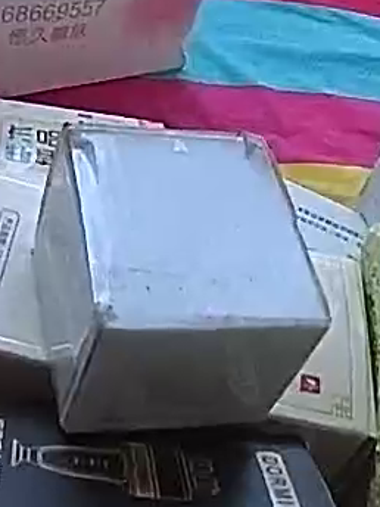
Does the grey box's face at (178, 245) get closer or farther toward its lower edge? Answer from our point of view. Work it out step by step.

Normal (right, down, forward): [0.25, -0.61, -0.75]
Result: closer

